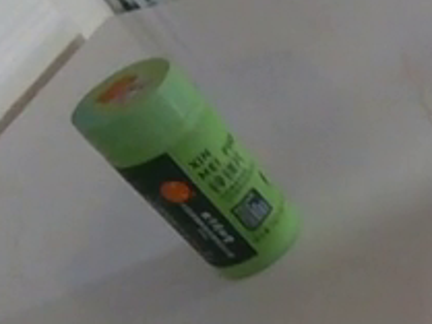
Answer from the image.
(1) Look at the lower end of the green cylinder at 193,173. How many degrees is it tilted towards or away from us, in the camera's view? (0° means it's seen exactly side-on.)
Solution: 26° away.
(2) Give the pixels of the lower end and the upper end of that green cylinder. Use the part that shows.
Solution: 273,260 and 107,78
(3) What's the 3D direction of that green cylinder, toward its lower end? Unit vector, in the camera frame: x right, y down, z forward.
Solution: x=0.56, y=0.70, z=0.44
